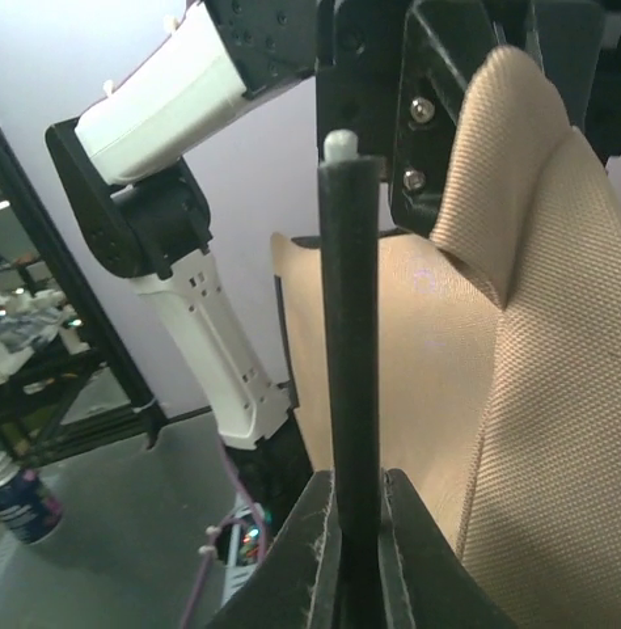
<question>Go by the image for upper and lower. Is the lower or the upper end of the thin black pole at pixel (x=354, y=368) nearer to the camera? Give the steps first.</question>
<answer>Ends: upper (x=349, y=131); lower (x=360, y=628)
Axis, lower to upper (right, down, forward): (-0.05, -0.95, -0.32)
Result: the upper end</answer>
